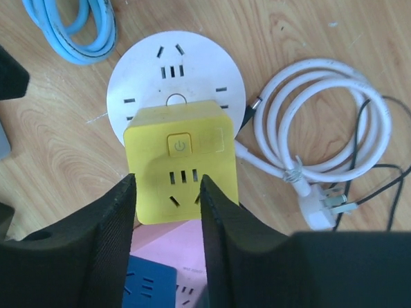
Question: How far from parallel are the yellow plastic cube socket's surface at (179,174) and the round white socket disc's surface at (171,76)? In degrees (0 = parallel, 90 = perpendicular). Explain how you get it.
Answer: Normal (right, down, forward): [0.11, 0.31, -0.95]
Other normal: [0.10, 0.29, -0.95]
Result: 1°

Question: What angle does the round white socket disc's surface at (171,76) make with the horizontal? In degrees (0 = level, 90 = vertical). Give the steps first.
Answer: Normal (right, down, forward): [0.10, 0.29, -0.95]
Up: [0.10, 0.29, -0.95]
Result: 0°

